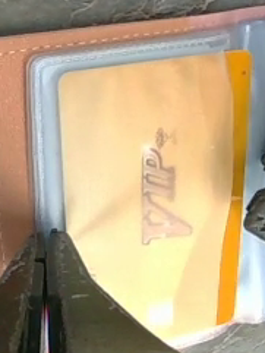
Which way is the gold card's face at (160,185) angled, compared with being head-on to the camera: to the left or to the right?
right
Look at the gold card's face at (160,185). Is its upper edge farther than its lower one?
no
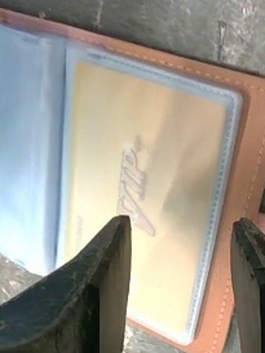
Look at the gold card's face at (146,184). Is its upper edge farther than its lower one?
no
